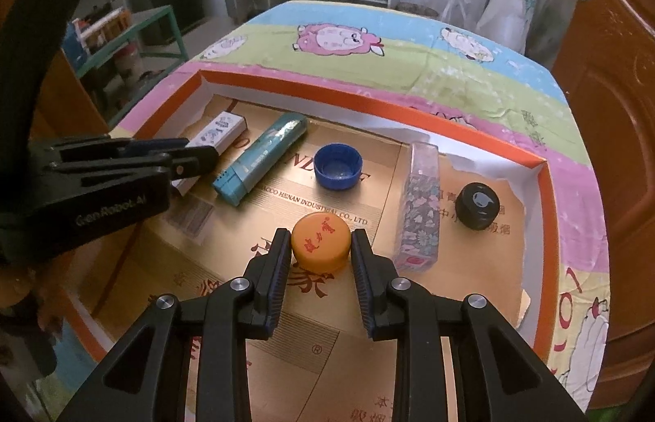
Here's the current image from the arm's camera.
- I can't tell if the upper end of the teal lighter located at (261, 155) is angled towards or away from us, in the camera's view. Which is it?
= Away.
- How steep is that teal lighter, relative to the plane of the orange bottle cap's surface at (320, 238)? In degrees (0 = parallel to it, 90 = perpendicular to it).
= 1°.
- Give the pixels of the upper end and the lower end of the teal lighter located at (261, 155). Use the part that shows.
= (303, 114) and (222, 198)
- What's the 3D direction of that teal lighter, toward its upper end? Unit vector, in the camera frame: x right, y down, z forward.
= [0.52, -0.75, 0.40]
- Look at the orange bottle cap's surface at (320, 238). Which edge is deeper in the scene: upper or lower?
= Upper.
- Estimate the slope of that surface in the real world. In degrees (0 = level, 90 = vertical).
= 2°.
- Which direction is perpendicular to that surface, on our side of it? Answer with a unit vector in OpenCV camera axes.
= [0.01, -0.47, -0.88]
